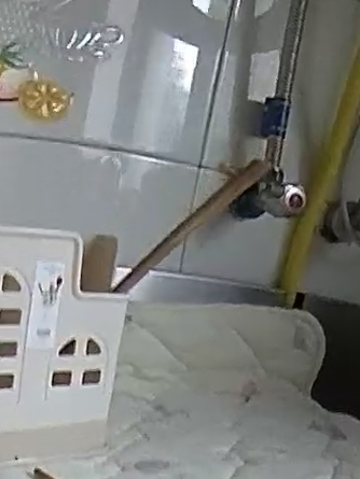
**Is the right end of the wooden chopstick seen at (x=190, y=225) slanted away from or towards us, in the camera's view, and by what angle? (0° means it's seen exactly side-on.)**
towards by 3 degrees

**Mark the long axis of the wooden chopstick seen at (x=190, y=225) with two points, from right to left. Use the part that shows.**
(x=267, y=160) and (x=115, y=293)

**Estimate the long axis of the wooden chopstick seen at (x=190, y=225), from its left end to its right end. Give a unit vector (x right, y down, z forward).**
(0.72, -0.69, -0.08)

